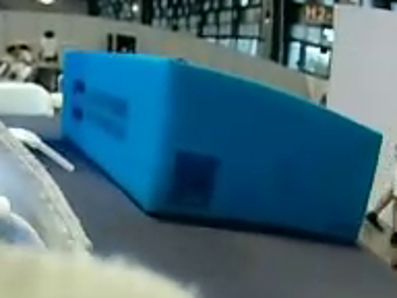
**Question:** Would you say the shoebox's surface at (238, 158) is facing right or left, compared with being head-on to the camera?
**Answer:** right

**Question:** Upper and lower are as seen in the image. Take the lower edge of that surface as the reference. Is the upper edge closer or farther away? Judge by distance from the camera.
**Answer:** closer

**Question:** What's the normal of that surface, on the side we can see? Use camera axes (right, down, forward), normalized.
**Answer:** (0.47, 0.25, -0.85)

